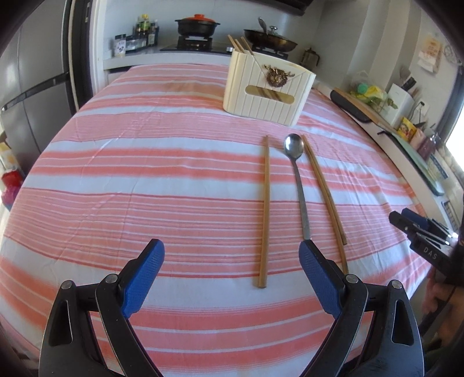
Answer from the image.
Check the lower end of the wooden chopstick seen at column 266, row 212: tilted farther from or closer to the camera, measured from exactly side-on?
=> Closer to the camera
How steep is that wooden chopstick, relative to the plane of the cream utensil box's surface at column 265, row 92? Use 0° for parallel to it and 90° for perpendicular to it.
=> 82°
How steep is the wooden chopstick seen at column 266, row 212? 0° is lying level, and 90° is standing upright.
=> 0°
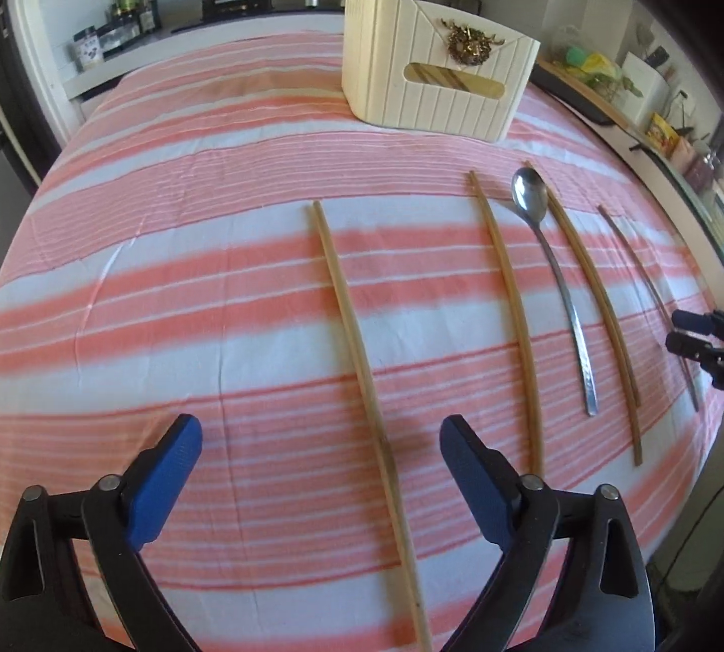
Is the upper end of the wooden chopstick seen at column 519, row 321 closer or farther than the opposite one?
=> Farther
